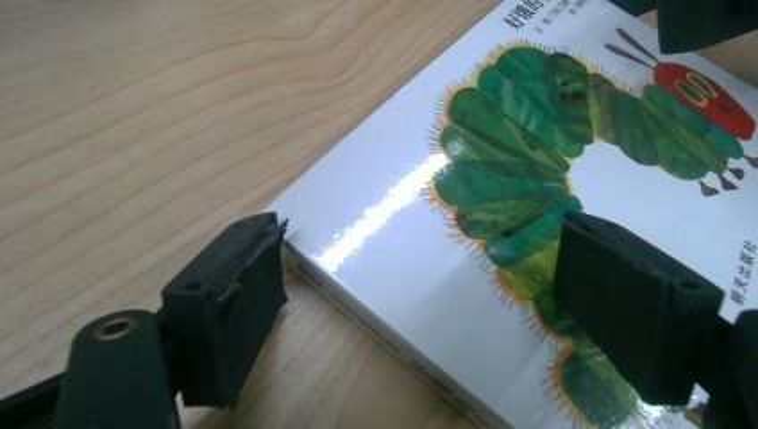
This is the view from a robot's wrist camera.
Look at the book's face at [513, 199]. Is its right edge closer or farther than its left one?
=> farther
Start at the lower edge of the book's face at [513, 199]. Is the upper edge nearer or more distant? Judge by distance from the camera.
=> more distant
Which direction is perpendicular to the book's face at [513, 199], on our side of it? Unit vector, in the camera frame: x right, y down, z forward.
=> x=0.17, y=-0.46, z=-0.87
